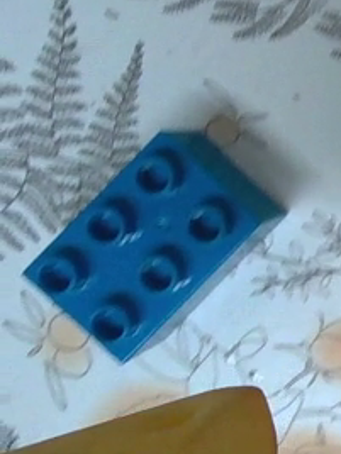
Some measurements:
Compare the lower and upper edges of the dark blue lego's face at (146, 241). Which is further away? the lower edge
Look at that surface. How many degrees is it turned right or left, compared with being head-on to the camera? left by 27 deg
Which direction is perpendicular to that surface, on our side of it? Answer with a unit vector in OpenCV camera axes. (-0.42, 0.11, -0.90)
